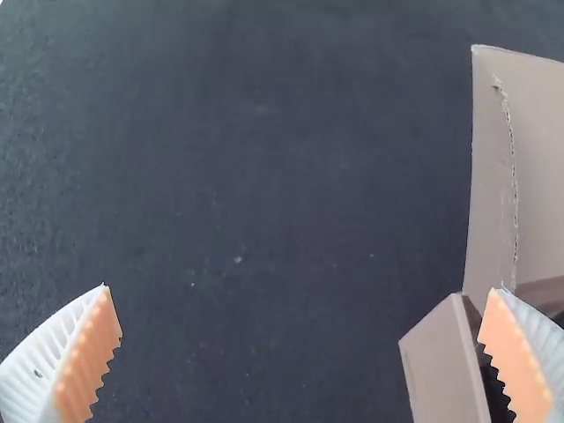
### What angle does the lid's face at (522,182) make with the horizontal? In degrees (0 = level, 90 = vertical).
41°

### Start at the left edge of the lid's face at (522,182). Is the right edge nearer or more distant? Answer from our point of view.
more distant

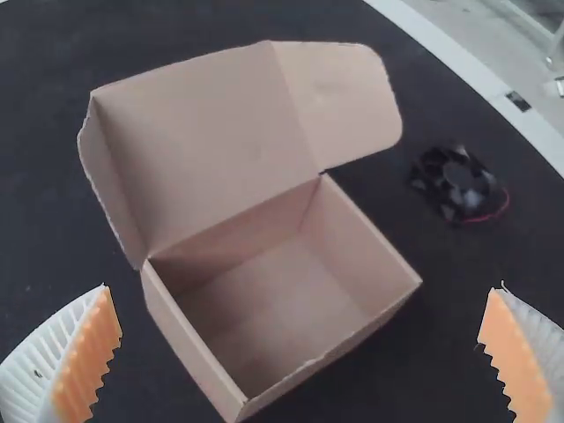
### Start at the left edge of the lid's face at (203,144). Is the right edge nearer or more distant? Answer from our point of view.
more distant

